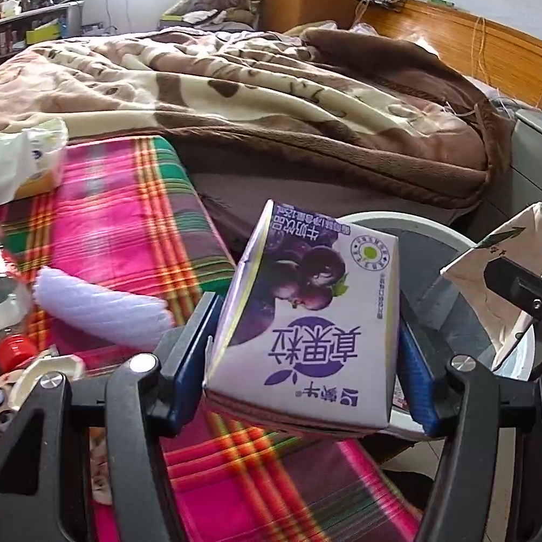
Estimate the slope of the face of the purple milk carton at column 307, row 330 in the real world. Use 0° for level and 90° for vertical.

12°

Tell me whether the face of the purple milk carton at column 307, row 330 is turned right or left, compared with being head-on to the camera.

Right

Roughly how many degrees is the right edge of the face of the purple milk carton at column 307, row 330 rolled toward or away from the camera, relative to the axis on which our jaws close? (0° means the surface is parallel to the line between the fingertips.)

9° away

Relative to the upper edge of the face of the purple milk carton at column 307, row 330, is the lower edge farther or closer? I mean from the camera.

Closer

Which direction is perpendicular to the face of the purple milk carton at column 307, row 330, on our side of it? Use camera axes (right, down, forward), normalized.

(0.10, -0.51, -0.86)

